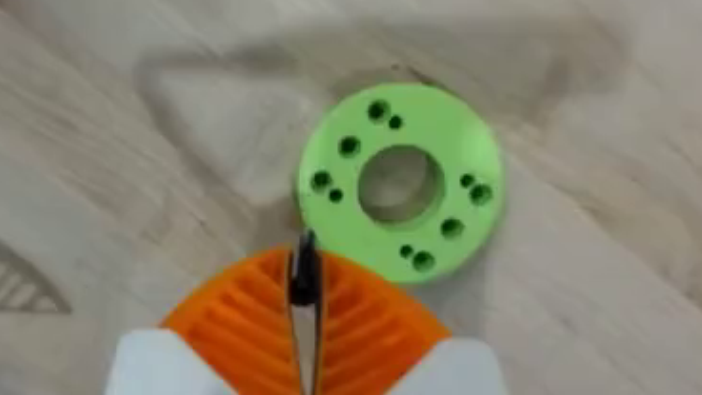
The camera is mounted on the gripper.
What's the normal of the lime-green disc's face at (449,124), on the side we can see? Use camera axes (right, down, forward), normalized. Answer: [0.08, 0.19, -0.98]
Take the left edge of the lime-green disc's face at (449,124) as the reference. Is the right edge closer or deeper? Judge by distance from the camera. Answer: Deeper.
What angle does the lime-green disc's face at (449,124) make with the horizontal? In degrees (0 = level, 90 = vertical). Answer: 0°.
